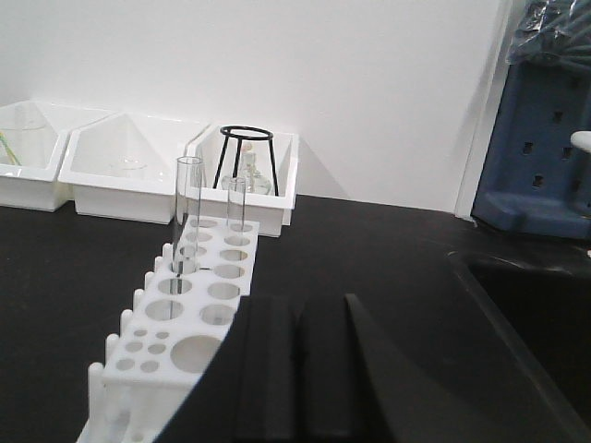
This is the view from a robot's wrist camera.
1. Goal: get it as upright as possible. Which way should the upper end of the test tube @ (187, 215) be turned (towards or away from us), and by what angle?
Turn it 4° towards us
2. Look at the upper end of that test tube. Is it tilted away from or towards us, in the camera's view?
Towards
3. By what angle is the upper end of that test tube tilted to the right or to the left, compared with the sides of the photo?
5° right
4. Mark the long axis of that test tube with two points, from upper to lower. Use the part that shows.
(192, 156) and (181, 274)
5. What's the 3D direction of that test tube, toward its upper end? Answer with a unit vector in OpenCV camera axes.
x=0.15, y=-0.94, z=-0.30
